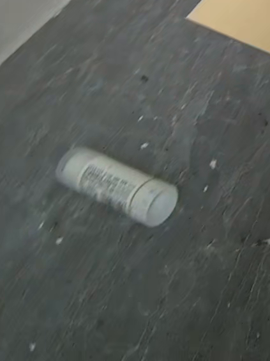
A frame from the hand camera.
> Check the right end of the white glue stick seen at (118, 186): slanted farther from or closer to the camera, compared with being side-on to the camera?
Closer to the camera.
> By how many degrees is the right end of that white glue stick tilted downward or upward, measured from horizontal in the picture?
Downward by 25°.
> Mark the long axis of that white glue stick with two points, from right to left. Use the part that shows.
(172, 212) and (61, 159)
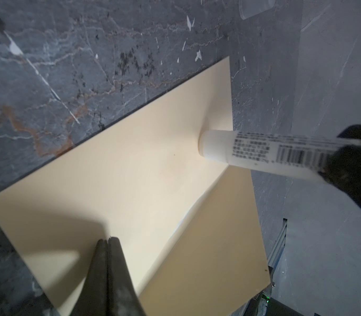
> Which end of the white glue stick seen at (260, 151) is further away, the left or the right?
The left end.
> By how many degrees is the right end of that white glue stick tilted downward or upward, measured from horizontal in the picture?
Downward by 10°.
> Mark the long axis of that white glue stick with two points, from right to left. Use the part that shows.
(353, 168) and (199, 140)
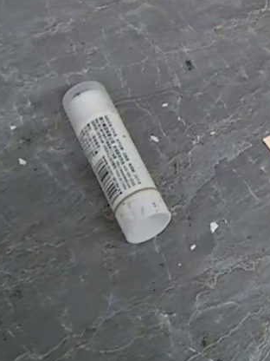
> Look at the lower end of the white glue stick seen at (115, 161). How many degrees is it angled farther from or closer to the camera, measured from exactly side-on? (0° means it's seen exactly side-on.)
Closer to the camera by 33°.
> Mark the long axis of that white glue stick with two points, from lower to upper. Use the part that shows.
(152, 238) and (78, 83)
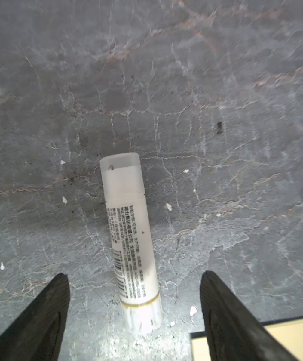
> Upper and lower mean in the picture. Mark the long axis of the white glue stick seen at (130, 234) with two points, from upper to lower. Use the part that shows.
(117, 154) and (145, 333)
